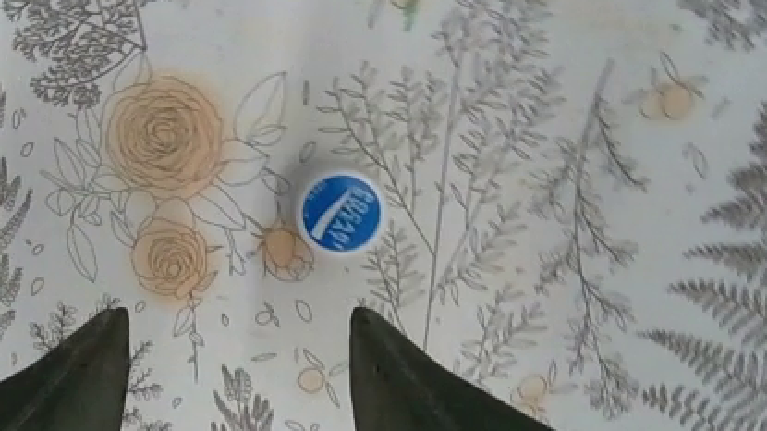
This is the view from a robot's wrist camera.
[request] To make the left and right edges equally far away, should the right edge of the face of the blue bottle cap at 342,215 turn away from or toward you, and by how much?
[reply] Turn it toward me by 4 deg.
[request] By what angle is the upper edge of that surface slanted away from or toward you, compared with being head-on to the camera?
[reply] Toward by 11 deg.
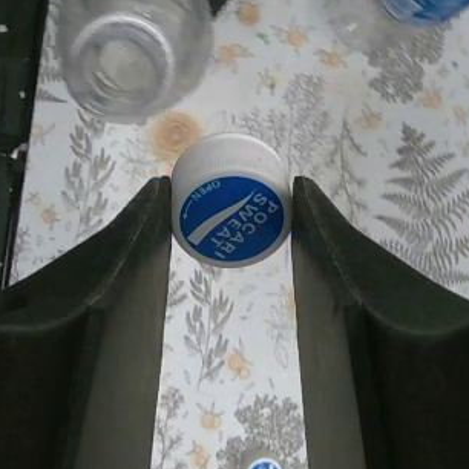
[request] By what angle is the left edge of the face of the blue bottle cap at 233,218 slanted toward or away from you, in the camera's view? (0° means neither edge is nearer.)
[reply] 0 deg.
